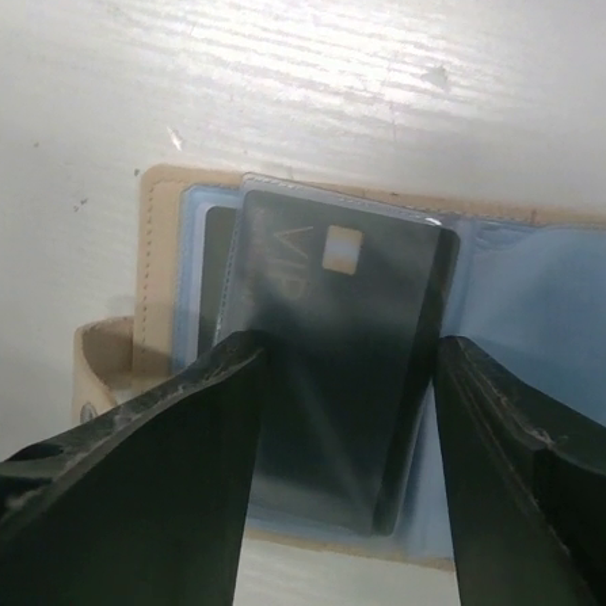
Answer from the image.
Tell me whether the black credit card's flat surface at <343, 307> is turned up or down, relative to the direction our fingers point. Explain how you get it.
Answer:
Normal (right, down, forward): (-0.20, 0.13, -0.97)
Fingers: (0.06, -0.79, 0.61)
Result: up
